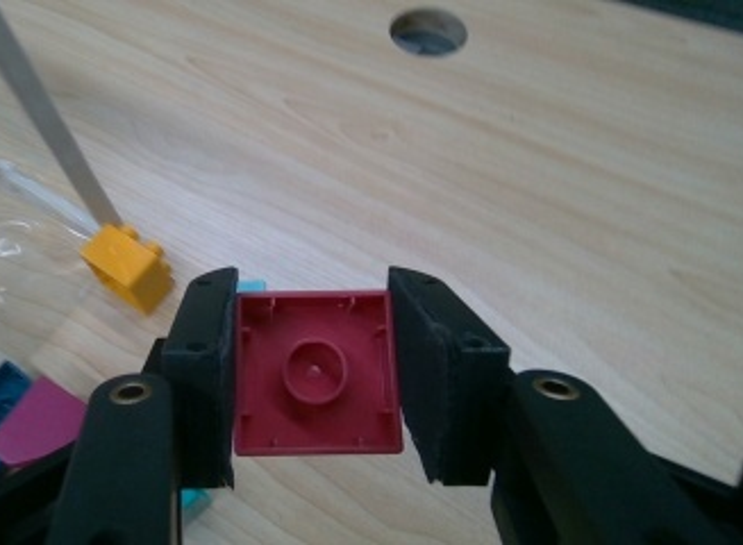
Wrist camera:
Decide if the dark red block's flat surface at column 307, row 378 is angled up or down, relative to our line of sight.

up

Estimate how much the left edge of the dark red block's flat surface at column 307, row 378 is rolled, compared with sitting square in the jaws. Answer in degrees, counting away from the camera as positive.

2

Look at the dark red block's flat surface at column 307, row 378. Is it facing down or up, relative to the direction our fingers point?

up

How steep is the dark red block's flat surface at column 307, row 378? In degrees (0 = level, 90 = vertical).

3 degrees

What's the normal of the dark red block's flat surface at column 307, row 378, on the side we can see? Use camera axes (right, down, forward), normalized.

[0.15, -0.42, -0.89]

